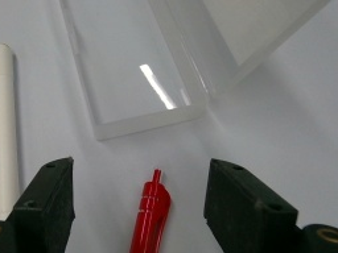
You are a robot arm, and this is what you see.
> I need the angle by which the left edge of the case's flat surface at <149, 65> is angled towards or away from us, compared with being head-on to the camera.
7° towards
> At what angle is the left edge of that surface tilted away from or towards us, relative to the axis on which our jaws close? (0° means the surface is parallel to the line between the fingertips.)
1° away
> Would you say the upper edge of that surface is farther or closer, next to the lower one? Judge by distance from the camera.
farther
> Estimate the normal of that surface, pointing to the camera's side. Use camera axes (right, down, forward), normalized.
x=0.16, y=-0.48, z=-0.86
